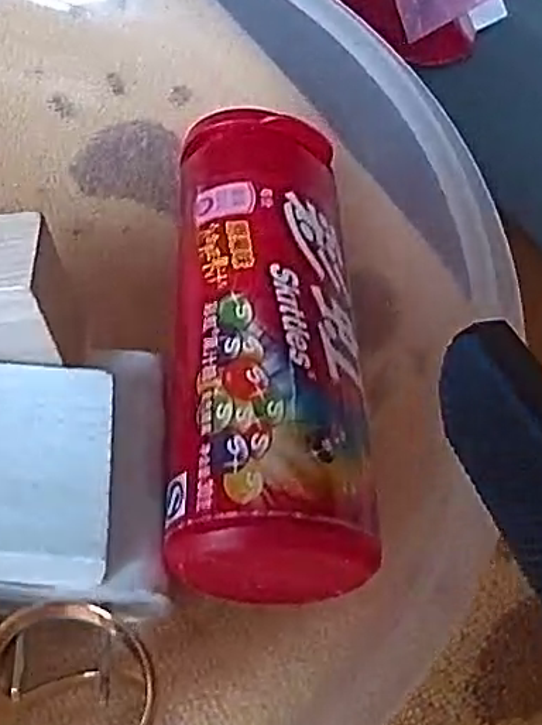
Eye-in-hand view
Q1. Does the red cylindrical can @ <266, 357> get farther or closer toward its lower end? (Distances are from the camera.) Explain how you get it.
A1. Ends: lower <268, 604>; upper <254, 108>
Axis, upper to lower (right, down, forward): x=0.04, y=0.84, z=-0.53
Result: closer

